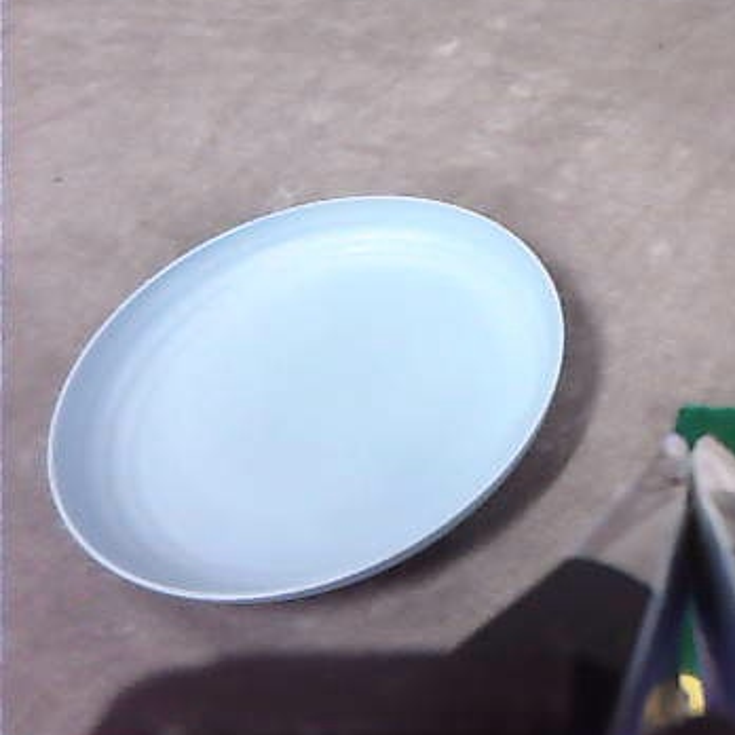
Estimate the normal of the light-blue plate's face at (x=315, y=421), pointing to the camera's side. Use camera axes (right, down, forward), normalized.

(-0.29, -0.60, -0.75)

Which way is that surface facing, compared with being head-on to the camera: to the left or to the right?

Left

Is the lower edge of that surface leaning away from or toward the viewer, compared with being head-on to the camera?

Toward

